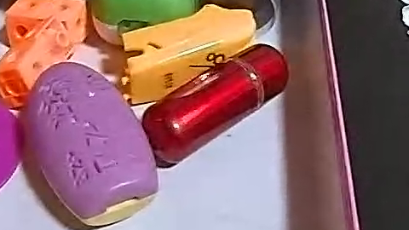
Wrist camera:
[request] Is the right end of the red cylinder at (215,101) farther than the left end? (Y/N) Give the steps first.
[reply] Ends: right (283,56); left (148,148)
Axis, left to right (right, down, forward): [0.74, -0.50, 0.44]
Result: Y
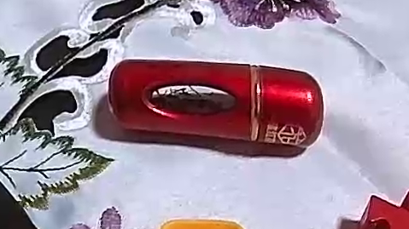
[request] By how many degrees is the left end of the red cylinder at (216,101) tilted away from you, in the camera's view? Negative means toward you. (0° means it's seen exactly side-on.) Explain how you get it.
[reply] Ends: left (108,96); right (322,113)
Axis, right to left (right, down, forward): [-1.00, -0.05, 0.05]
Result: 2
